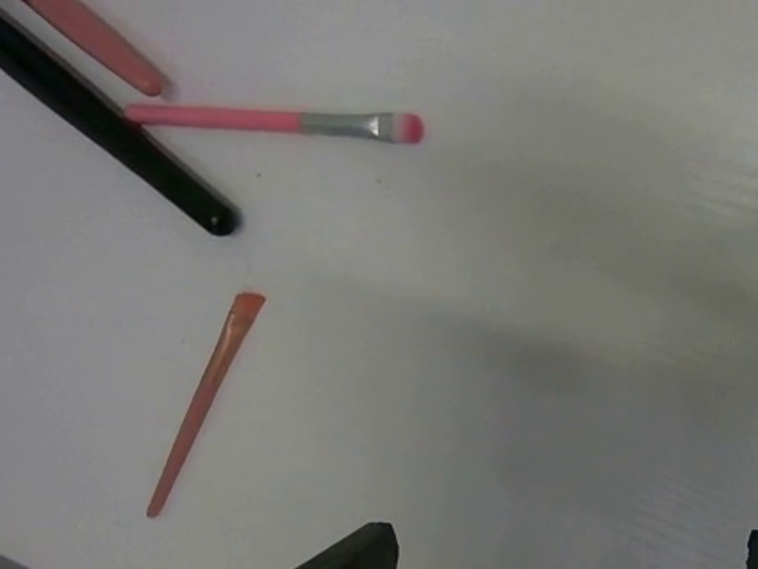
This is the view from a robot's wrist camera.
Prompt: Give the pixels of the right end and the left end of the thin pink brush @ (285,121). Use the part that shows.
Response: (423,129) and (126,112)

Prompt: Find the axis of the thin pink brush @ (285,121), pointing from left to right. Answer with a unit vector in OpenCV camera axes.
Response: [0.86, 0.08, -0.51]

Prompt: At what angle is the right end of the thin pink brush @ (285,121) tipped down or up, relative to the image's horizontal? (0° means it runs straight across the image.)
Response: 3 degrees down

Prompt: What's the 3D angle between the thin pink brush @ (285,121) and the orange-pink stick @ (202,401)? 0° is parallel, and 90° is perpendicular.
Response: 60 degrees

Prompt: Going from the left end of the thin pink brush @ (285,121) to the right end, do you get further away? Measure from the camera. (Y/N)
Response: N

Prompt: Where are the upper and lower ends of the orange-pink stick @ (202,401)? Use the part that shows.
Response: (252,292) and (149,516)

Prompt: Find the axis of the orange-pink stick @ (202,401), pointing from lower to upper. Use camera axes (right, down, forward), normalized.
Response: [0.46, -0.82, -0.34]

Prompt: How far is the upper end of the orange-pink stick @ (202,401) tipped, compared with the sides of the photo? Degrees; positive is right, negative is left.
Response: 25

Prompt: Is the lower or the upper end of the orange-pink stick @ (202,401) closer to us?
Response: Upper

